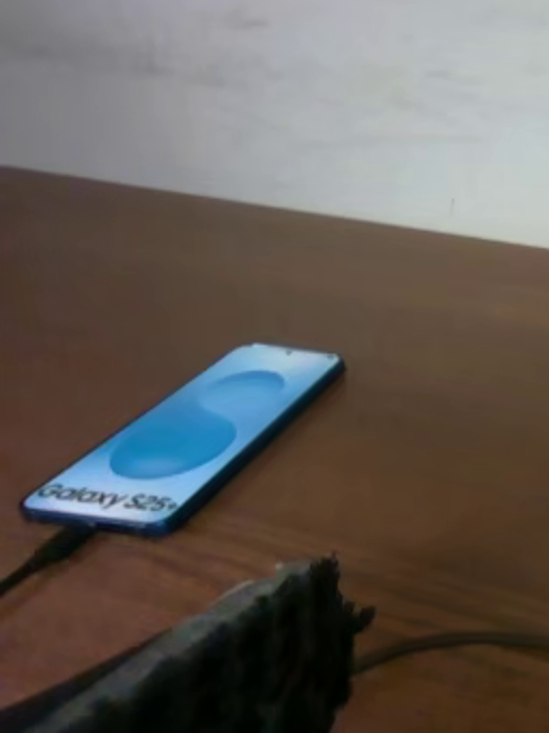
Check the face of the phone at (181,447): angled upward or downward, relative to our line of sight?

Upward.

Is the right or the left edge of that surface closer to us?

The right edge.

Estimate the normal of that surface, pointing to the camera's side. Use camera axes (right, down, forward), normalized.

[-0.20, -0.86, -0.47]

